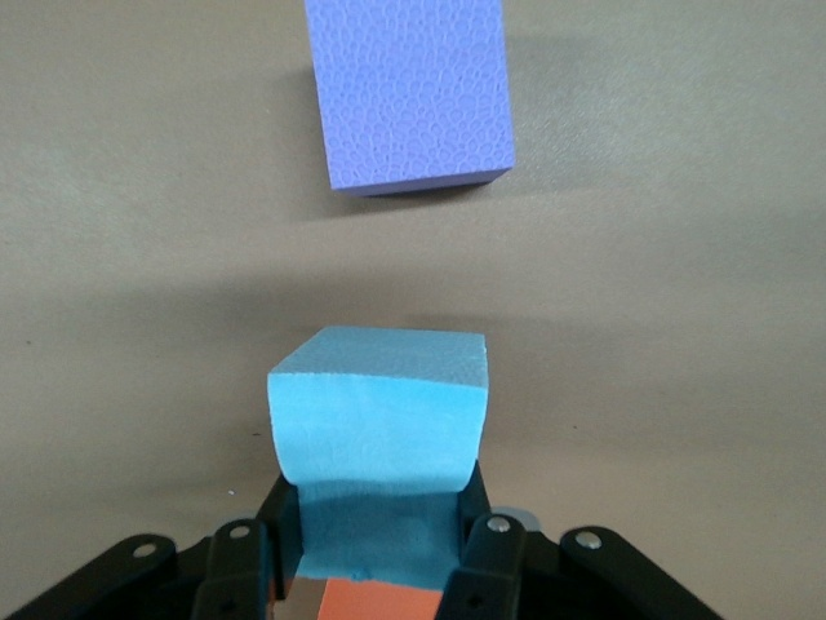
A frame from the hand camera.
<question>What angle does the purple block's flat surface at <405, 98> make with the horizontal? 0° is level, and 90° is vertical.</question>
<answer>3°</answer>
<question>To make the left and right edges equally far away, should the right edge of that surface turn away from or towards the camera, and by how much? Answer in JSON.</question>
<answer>{"turn": "away", "degrees": 3}</answer>
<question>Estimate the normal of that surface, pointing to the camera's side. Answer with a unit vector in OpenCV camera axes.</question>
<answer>[-0.04, 0.14, -0.99]</answer>
